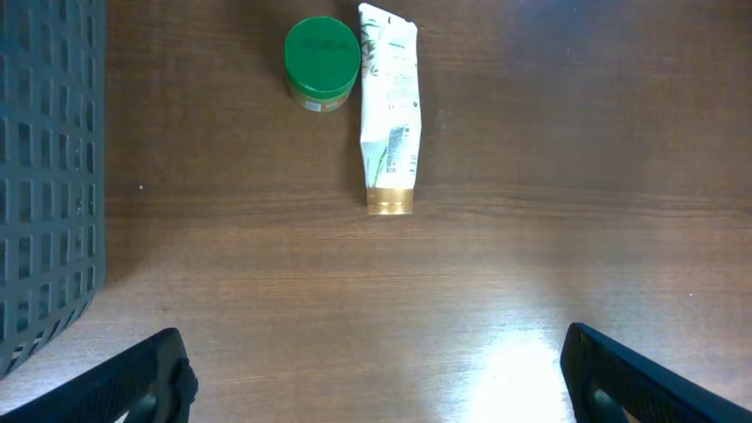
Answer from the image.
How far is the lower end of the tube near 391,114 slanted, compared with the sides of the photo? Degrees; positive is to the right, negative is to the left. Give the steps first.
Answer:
Ends: lower 394,213; upper 388,2
Result: 1
